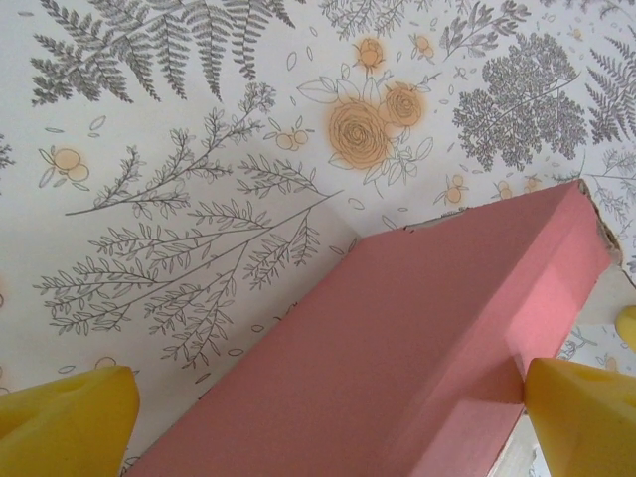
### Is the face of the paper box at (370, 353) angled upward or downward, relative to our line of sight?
up

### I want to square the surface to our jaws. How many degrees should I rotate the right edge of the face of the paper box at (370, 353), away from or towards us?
turn it away from us by 37 degrees

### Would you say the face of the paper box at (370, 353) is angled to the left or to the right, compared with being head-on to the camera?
left

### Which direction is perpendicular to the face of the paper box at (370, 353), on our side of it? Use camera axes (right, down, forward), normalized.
[-0.61, -0.77, -0.17]

